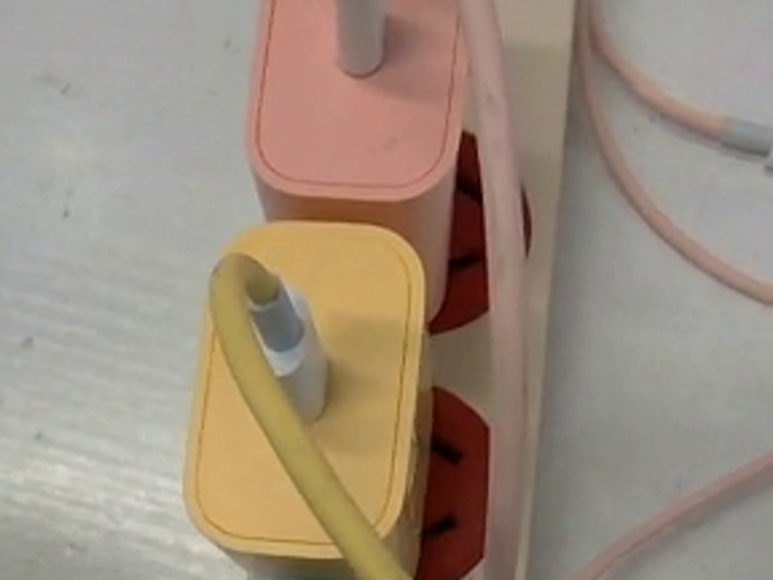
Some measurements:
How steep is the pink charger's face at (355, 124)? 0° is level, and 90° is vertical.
1°.
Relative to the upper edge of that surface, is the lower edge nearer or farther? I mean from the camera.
Nearer.
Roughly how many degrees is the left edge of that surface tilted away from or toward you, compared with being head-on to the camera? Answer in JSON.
{"direction": "away", "degrees": 7}
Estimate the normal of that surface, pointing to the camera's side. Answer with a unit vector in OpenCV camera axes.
x=-0.07, y=-0.41, z=-0.91
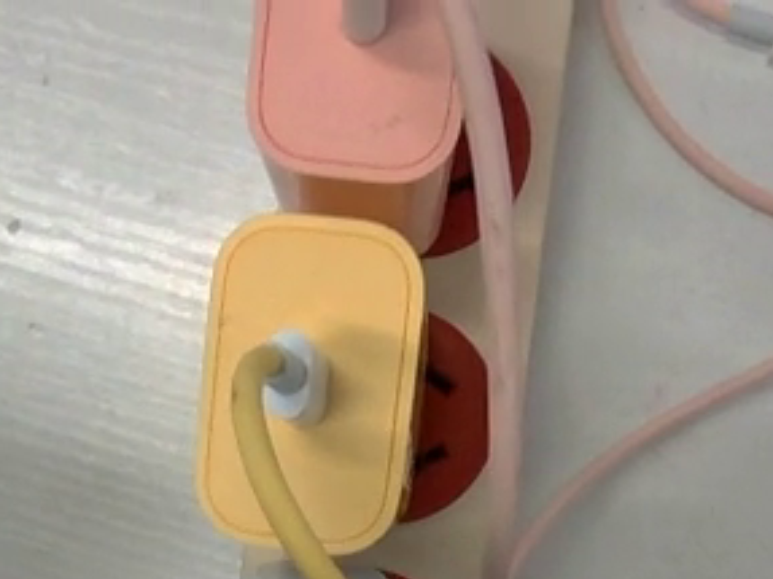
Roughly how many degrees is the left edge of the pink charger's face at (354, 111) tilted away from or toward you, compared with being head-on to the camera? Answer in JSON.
{"direction": "away", "degrees": 5}
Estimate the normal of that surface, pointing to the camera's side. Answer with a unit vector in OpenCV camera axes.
x=-0.06, y=-0.19, z=-0.98
